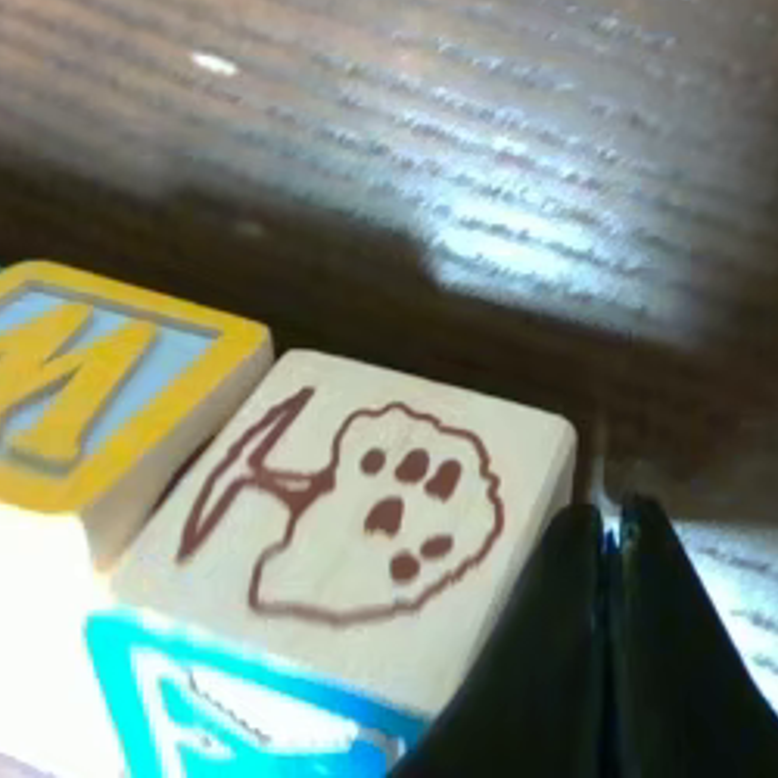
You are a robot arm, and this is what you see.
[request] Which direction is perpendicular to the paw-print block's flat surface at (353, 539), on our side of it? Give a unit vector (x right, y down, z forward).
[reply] (-0.05, -0.66, -0.75)
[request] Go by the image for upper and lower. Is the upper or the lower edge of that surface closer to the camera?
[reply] The lower edge.
